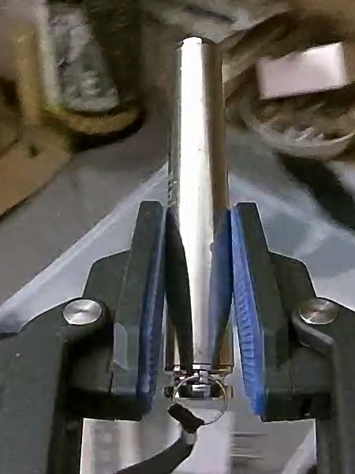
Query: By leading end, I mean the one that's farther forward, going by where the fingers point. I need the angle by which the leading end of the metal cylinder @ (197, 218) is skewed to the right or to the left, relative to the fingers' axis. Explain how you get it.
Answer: Ends: upper (199, 38); lower (195, 397)
Axis, lower to upper (right, down, forward): (0.03, -0.91, 0.42)
Fingers: (0.03, -0.51, 0.86)
Result: 1° right
